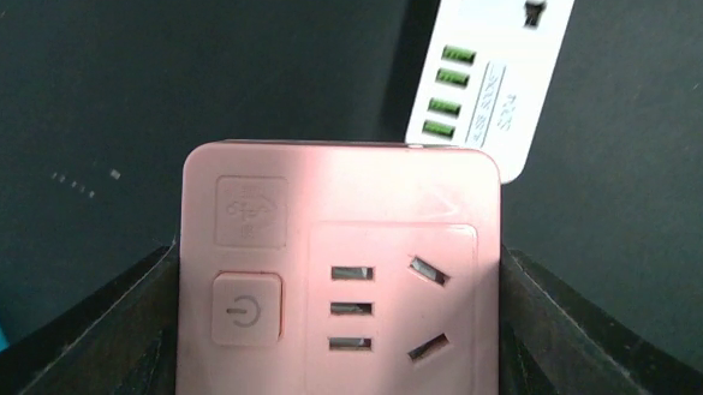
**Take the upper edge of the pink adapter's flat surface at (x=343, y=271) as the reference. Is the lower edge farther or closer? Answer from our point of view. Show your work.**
Normal (right, down, forward): [0.04, 0.14, -0.99]
Result: farther

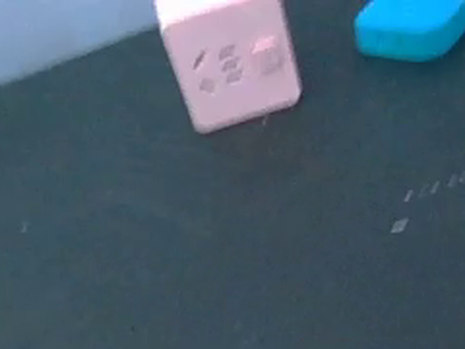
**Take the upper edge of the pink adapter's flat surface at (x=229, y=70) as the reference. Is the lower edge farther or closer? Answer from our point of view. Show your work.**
Normal (right, down, forward): [0.13, 0.51, -0.85]
Result: farther

